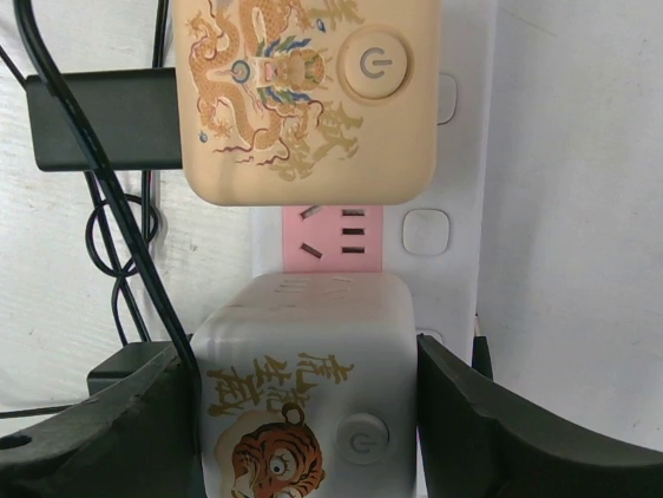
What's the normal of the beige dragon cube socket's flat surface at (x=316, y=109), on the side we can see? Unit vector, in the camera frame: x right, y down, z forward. x=-0.03, y=0.24, z=-0.97
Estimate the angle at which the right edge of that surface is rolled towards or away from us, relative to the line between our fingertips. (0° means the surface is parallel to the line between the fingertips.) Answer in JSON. {"direction": "towards", "degrees": 4}
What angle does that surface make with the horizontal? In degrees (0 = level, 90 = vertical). 4°.
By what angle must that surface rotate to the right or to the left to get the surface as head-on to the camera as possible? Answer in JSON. {"turn": "right", "degrees": 3}
